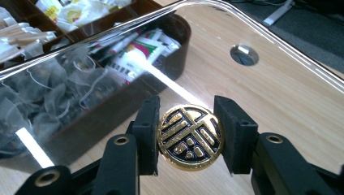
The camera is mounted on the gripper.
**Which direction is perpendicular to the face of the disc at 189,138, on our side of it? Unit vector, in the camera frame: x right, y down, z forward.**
[-0.04, -0.48, -0.87]

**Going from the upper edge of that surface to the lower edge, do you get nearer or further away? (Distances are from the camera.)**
Nearer.

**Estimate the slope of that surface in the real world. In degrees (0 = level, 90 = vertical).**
7 degrees.

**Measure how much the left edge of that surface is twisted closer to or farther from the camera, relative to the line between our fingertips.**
Farther from the camera by 3 degrees.

